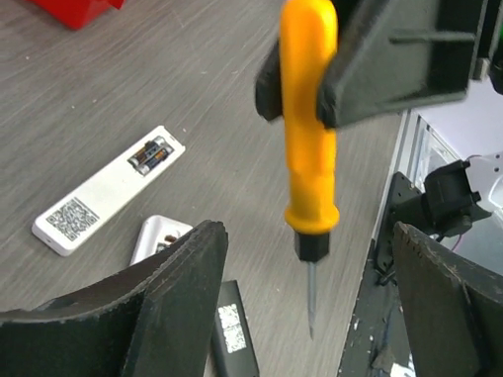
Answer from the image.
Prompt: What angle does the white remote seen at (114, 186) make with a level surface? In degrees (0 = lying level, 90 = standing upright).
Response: 2°

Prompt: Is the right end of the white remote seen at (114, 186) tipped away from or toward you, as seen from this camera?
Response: away from me

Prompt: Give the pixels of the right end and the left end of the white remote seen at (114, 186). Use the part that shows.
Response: (172, 134) and (47, 245)

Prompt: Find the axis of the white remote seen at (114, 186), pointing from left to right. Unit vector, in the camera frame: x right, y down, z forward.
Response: [0.44, -0.62, 0.65]

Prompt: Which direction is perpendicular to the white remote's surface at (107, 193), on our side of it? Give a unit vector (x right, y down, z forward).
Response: [0.52, -0.40, -0.75]

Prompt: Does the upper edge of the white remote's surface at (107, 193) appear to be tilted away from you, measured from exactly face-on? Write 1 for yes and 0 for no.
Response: 1

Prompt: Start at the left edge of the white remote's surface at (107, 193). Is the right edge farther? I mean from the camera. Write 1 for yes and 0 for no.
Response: 1

